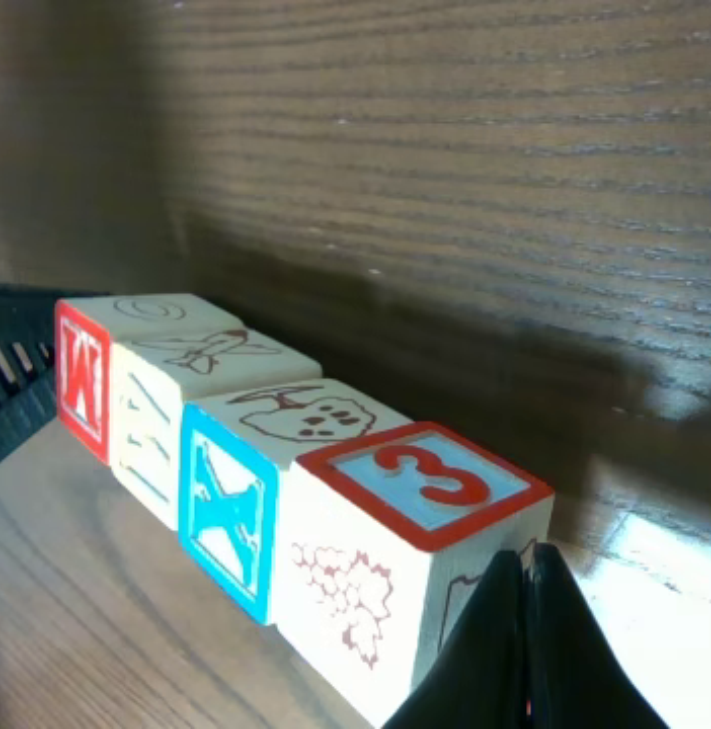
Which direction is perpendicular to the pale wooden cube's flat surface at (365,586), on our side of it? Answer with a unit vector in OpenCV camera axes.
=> [-0.75, 0.13, -0.65]
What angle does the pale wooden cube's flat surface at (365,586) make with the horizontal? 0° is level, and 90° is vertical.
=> 3°
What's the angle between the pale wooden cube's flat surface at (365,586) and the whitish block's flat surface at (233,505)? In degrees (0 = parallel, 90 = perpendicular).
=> 1°
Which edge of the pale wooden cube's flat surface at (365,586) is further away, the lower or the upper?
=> lower
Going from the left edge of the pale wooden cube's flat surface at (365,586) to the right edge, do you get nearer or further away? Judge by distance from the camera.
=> nearer
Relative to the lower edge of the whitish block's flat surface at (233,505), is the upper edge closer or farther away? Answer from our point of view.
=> closer
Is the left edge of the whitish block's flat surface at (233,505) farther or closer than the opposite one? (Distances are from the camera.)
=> farther
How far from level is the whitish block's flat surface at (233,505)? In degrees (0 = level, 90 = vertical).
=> 4°
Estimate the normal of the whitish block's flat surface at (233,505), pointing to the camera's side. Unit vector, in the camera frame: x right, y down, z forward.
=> [-0.76, 0.13, -0.64]
